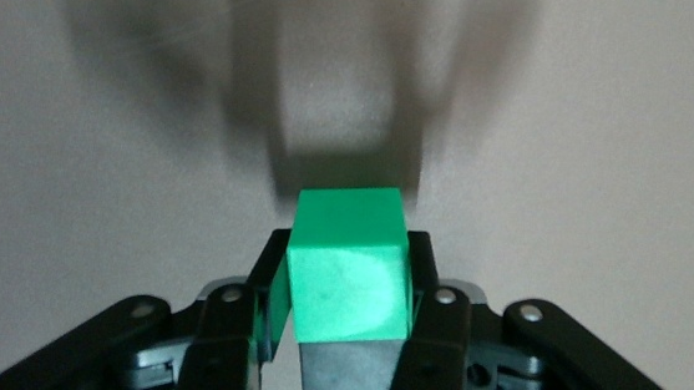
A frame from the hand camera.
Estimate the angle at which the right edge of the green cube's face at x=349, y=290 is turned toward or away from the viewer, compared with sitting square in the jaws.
0°
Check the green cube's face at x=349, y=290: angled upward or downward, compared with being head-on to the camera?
down
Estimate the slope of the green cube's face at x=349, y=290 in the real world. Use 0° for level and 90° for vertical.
12°
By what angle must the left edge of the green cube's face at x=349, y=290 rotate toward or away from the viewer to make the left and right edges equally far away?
turn it 4° toward the viewer
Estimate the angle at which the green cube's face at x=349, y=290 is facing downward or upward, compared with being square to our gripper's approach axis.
7° down
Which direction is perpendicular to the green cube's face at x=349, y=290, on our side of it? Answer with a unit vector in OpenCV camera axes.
x=-0.07, y=0.40, z=-0.92
